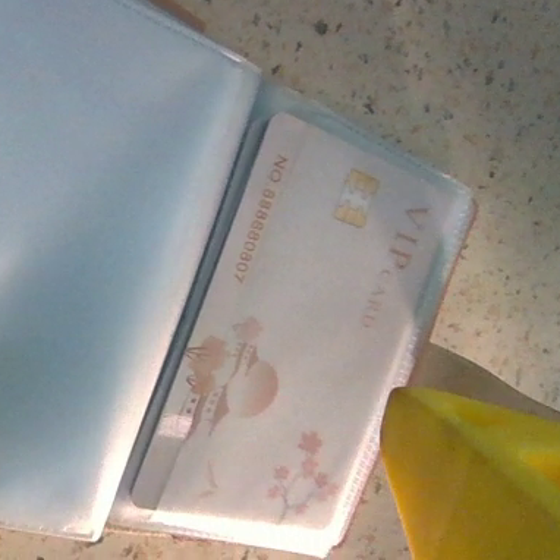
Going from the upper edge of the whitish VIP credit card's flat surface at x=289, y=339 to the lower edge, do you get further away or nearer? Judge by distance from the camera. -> further away
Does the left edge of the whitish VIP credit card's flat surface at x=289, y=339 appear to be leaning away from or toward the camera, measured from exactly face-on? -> toward the camera
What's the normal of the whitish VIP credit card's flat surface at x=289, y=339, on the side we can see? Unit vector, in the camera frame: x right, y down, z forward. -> [0.59, 0.26, -0.76]
